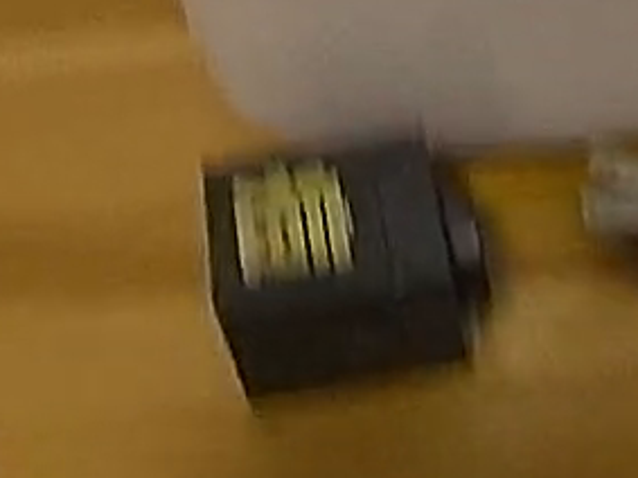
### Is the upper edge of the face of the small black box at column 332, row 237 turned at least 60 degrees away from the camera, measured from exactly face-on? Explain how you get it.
Normal (right, down, forward): [-0.18, -0.58, -0.79]
Result: No

